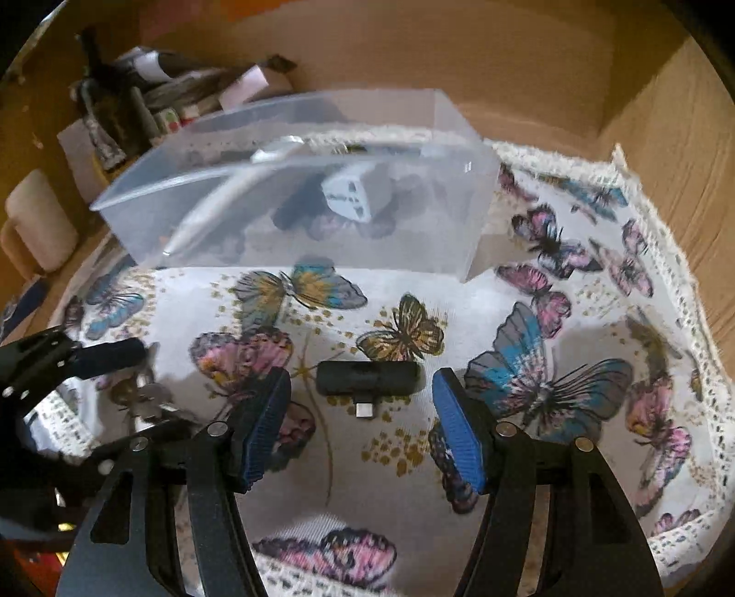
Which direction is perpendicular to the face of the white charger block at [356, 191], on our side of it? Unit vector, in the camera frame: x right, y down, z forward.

(-0.10, 0.82, -0.56)

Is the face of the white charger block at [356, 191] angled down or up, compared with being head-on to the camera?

down

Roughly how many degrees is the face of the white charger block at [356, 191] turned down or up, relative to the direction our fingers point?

42° down

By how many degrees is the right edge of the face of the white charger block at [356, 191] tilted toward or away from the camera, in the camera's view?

8° toward

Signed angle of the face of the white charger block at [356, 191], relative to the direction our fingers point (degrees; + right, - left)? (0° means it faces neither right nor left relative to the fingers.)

-8

